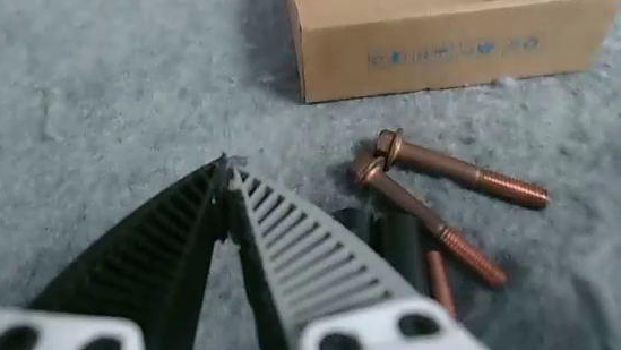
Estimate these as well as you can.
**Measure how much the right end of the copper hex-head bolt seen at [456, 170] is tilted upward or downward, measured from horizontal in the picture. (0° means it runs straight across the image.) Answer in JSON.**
{"direction": "down", "degrees": 19}

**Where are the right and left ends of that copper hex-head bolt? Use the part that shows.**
[548, 202] and [375, 142]

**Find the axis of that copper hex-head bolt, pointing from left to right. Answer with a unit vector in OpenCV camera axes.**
x=0.91, y=0.34, z=-0.21

